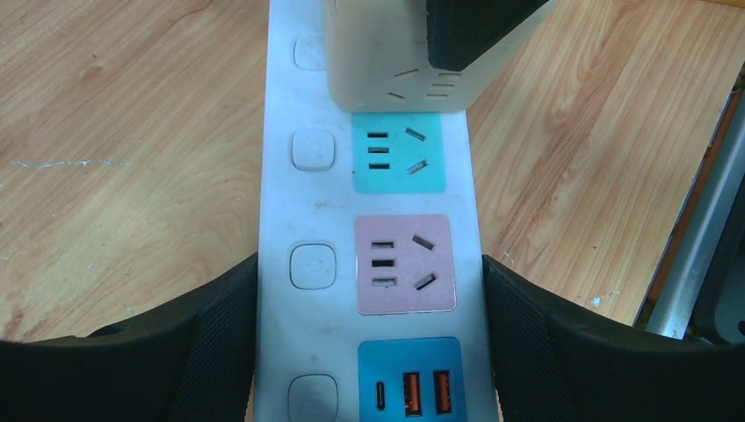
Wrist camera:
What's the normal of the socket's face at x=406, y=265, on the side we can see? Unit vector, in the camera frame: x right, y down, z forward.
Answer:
[0.07, -0.28, -0.96]
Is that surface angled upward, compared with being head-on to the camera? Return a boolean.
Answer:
True
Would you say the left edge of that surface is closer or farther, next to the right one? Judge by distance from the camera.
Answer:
Closer
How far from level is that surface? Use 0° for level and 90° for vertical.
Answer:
2°
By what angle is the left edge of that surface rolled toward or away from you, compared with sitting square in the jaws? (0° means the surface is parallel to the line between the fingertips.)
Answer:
5° toward
